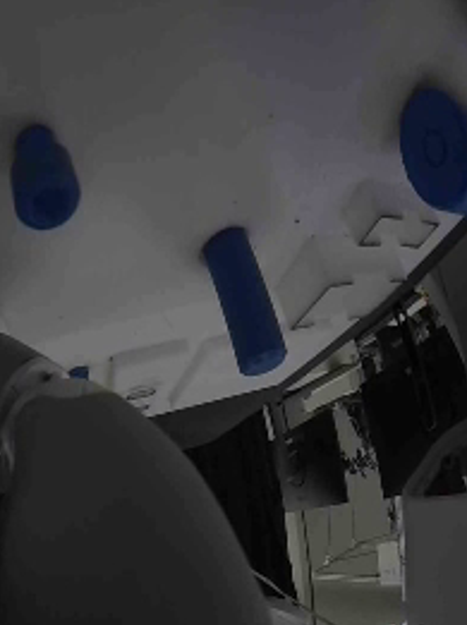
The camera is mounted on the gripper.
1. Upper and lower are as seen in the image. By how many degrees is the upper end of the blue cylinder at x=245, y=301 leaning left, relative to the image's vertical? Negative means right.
18
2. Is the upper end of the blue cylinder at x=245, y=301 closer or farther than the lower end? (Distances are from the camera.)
farther
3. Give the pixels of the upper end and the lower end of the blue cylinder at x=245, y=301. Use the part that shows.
x=220, y=231 and x=266, y=372
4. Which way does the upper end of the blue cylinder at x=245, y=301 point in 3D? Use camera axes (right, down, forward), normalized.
[-0.34, -0.88, 0.33]
